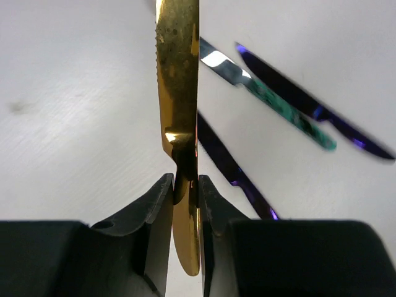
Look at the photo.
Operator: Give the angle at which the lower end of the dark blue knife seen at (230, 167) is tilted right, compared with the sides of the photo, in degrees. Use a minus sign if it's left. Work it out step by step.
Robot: Ends: lower (273, 222); upper (191, 116)
Result: 38
